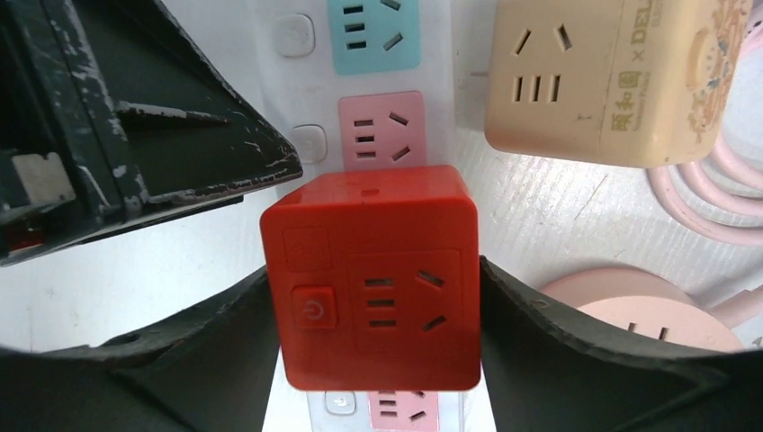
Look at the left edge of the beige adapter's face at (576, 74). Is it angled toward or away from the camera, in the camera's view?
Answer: away from the camera
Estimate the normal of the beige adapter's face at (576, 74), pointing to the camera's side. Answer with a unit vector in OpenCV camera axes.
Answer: x=-0.80, y=0.13, z=-0.59
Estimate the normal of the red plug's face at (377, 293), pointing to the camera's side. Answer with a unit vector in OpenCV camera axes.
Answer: x=-0.08, y=0.24, z=-0.97
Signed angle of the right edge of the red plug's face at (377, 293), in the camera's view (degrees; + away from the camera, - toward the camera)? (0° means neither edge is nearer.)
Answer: -6
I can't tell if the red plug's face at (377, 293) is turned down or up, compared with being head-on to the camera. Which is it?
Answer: down
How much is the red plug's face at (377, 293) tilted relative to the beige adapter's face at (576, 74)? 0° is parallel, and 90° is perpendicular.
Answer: 49 degrees
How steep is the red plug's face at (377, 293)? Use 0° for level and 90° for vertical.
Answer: 4 degrees
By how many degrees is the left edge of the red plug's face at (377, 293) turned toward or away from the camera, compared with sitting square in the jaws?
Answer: 4 degrees away from the camera
